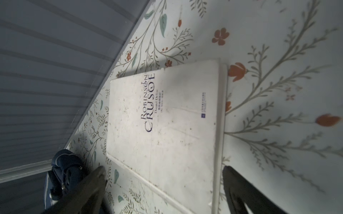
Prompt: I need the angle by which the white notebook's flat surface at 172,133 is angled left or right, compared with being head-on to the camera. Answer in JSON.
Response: {"direction": "left", "degrees": 38}

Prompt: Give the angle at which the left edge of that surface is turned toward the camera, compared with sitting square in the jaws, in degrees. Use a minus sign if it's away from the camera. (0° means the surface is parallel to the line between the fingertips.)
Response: -42

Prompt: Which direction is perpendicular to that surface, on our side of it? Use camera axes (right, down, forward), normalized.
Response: [-0.62, -0.02, -0.79]

